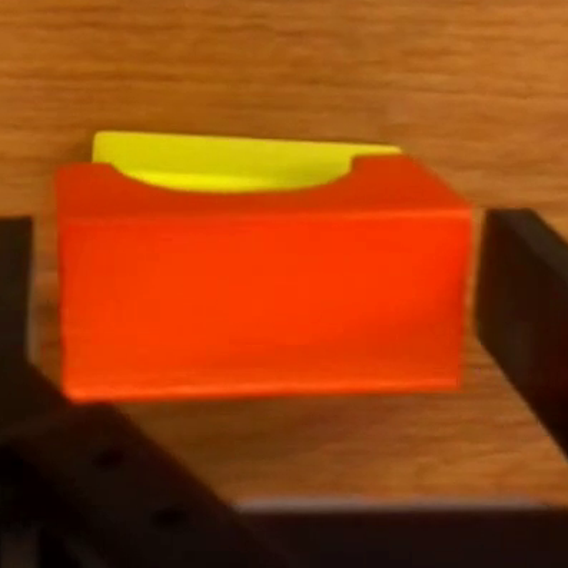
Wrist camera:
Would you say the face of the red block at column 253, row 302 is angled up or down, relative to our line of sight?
down
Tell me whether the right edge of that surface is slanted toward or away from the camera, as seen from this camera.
away from the camera
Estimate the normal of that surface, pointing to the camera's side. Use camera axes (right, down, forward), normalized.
x=0.20, y=0.31, z=-0.93
